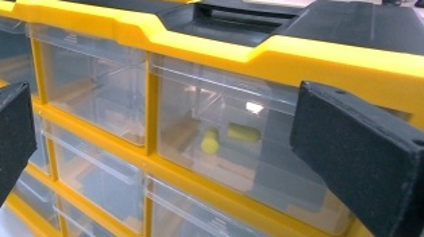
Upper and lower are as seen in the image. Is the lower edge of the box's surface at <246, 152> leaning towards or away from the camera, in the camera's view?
away from the camera
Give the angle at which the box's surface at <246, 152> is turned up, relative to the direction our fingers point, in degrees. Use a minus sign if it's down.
-7
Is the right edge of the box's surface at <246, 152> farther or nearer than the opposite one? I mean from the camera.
nearer
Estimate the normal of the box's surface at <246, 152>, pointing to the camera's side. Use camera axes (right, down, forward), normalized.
[-0.42, 0.44, -0.79]
